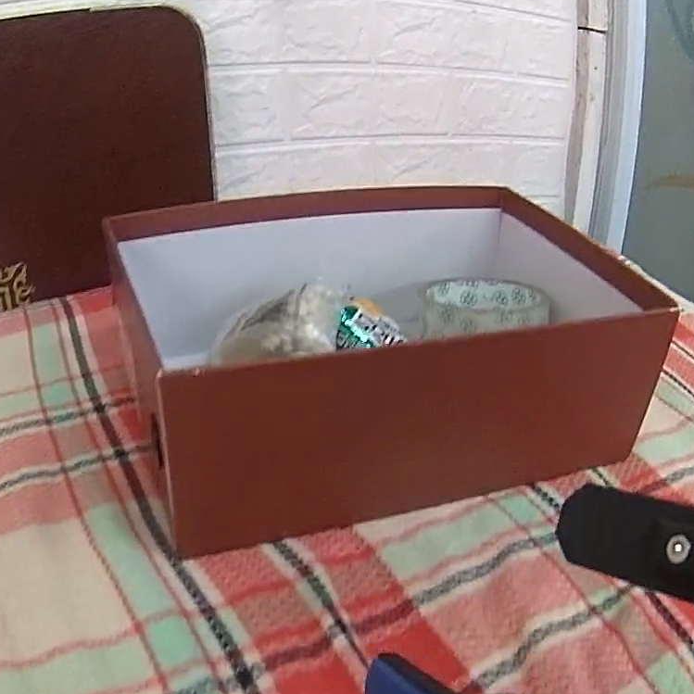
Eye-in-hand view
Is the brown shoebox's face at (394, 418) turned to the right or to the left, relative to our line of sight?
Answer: to the right
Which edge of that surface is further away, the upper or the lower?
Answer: the lower edge
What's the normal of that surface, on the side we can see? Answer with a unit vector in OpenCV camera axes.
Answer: [0.38, 0.53, -0.76]
